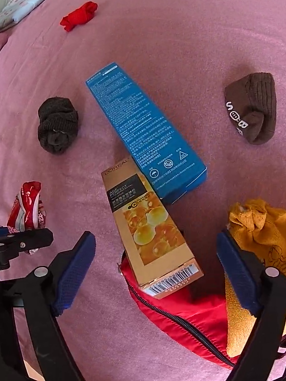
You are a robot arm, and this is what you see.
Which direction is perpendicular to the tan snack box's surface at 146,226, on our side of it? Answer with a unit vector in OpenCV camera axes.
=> [-0.41, -0.63, -0.66]
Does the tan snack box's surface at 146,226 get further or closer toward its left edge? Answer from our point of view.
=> further
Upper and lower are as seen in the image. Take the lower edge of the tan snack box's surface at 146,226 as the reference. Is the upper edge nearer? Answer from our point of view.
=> no
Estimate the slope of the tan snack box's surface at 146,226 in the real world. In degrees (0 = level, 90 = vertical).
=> 33°
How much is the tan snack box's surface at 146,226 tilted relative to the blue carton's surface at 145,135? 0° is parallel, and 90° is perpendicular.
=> 32°
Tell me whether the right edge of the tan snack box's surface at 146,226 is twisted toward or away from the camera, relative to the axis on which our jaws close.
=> toward the camera
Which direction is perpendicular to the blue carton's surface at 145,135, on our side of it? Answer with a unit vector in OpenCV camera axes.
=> [-0.28, -0.18, -0.94]
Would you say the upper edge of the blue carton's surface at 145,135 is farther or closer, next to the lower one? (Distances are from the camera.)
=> farther
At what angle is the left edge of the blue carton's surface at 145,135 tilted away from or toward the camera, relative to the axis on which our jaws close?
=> 13° away from the camera
